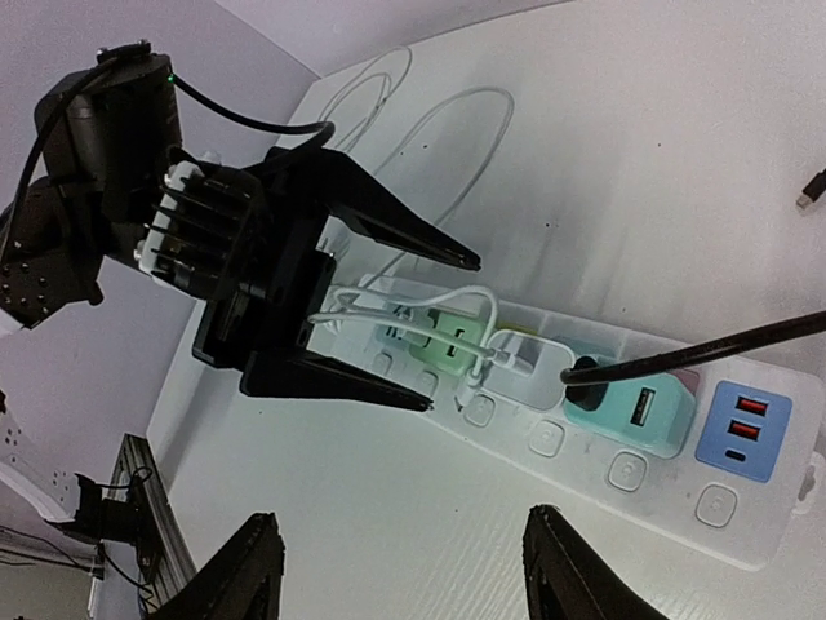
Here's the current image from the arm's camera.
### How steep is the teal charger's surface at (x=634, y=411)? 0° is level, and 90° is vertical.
8 degrees

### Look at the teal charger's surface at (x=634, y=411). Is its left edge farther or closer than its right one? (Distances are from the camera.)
farther

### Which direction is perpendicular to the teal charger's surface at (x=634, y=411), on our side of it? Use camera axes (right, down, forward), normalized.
x=-0.62, y=-0.25, z=-0.75

